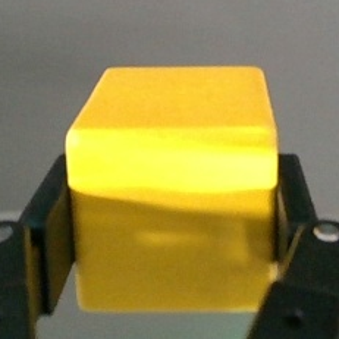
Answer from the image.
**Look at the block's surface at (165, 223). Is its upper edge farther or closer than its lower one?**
Closer.

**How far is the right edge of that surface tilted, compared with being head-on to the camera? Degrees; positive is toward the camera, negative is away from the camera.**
4

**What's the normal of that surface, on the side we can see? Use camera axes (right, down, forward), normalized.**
x=-0.06, y=0.47, z=-0.88

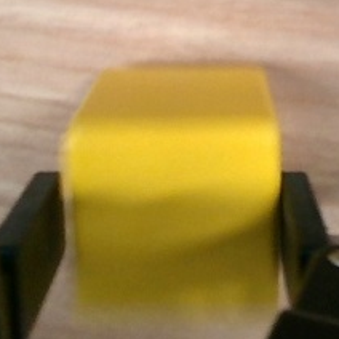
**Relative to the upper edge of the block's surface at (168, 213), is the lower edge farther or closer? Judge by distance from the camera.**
Farther.

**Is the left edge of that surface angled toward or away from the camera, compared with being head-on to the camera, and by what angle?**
Away by 4 degrees.

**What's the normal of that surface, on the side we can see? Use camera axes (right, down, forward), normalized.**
x=-0.06, y=0.30, z=-0.95

